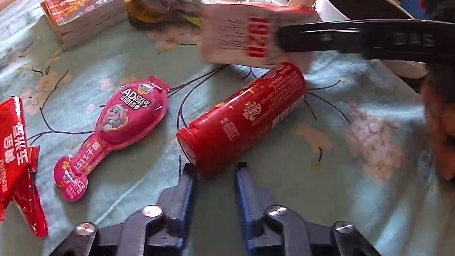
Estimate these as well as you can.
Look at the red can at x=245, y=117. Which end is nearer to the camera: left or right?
The left end.
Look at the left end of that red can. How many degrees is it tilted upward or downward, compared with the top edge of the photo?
39 deg downward.
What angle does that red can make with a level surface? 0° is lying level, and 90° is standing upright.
1 deg.
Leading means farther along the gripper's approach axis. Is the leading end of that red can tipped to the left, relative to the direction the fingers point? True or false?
False.
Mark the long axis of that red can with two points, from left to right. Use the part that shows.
x=189, y=162 and x=301, y=72
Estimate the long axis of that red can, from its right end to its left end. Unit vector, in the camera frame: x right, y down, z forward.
[-0.73, 0.57, -0.38]
